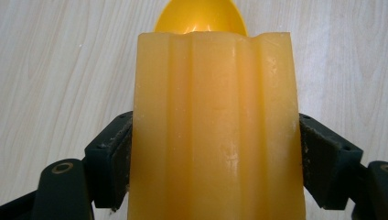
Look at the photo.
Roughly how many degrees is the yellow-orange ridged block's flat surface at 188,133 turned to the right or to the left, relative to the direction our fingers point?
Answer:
to the left by 8°
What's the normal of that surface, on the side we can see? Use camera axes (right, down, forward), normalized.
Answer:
[-0.12, -0.13, -0.98]
